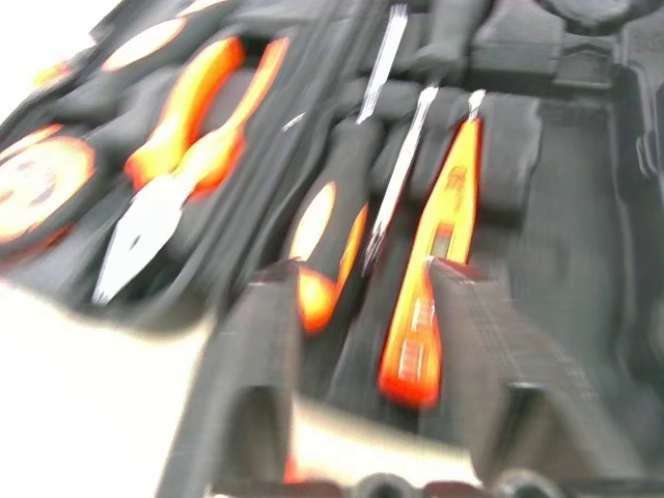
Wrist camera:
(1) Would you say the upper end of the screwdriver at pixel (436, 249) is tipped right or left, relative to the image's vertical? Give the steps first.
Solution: Ends: upper (481, 90); lower (392, 400)
Result: right
